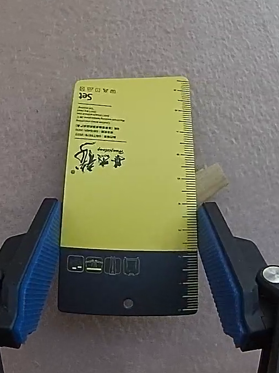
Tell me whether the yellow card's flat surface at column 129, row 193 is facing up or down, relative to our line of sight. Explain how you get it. Normal (right, down, forward): [0.09, -0.25, -0.96]
Result: Up.
